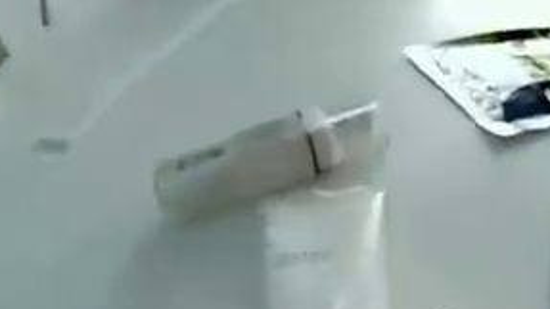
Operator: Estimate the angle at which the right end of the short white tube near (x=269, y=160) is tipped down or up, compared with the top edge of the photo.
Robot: Up by 18°
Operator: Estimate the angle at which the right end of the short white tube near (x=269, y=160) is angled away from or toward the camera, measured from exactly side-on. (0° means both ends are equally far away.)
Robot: Away by 3°
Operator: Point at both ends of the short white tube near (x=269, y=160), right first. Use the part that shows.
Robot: (x=383, y=128) and (x=157, y=200)
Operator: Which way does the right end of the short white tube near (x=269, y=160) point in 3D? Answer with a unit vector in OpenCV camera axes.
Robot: x=0.95, y=-0.30, z=0.06
